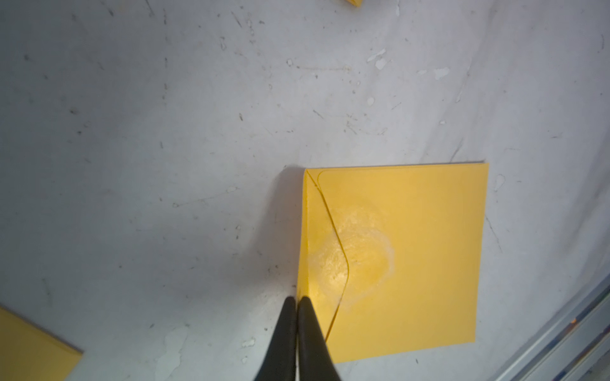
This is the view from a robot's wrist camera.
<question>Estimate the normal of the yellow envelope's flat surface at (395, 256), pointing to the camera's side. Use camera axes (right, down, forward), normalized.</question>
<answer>[0.18, 0.13, -0.97]</answer>
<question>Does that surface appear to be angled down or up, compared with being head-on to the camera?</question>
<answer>Down.</answer>
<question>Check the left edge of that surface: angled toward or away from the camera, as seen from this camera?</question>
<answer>Toward.</answer>
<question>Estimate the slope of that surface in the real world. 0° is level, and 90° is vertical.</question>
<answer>1 degree.</answer>
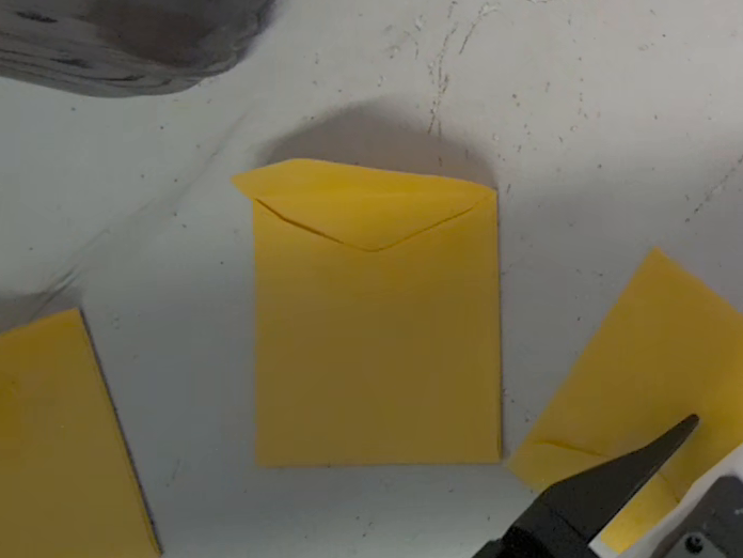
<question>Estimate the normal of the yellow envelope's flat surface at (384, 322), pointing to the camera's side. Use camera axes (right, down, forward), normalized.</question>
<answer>[-0.63, 0.11, -0.77]</answer>
